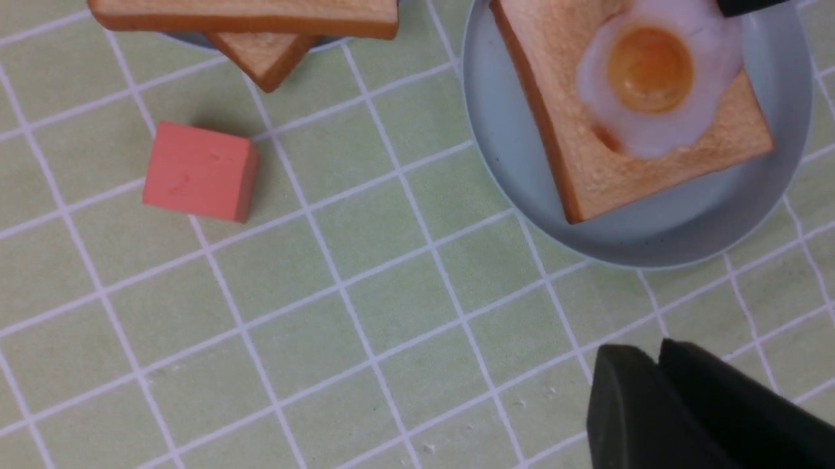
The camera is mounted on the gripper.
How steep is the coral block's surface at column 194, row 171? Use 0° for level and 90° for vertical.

8 degrees

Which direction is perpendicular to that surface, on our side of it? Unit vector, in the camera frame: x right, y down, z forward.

[0.24, 0.06, -0.97]

